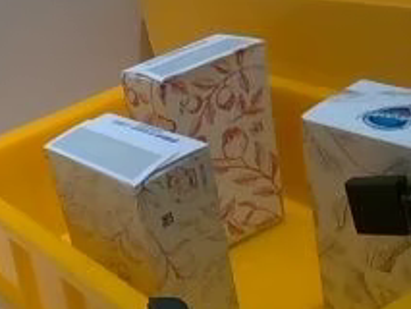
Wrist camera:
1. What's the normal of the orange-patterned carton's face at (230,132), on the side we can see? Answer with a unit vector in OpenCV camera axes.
[0.62, 0.22, -0.75]
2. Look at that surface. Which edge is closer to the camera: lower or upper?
the upper edge
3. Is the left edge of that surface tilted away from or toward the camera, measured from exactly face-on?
toward the camera
